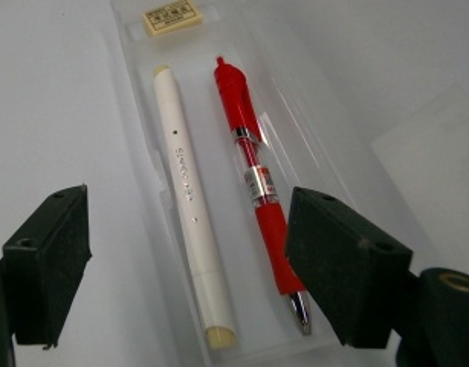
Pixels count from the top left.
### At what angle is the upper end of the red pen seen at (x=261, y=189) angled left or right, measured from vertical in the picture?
Left by 15 degrees

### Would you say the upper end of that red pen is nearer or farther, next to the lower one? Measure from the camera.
Farther

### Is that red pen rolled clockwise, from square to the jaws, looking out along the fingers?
No

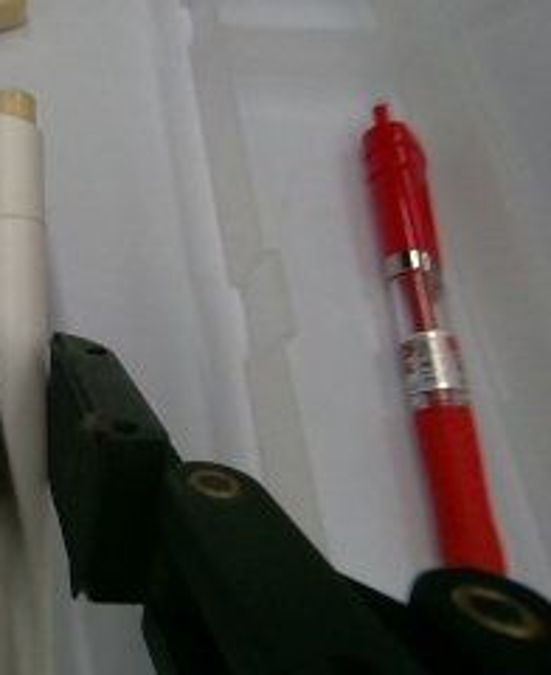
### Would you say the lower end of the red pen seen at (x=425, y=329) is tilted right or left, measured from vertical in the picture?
Right

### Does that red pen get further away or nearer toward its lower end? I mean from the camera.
Nearer

